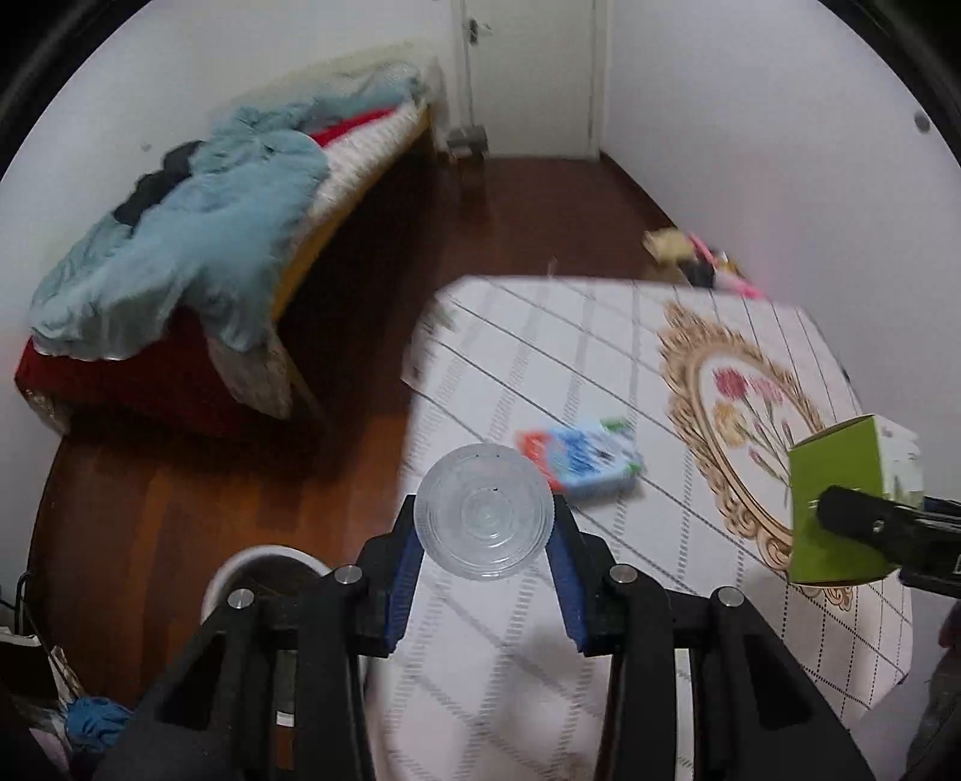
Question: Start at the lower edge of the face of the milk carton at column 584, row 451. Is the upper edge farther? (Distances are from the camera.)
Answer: Yes.

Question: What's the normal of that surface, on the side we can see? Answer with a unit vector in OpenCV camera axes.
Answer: [-0.07, -0.59, -0.81]

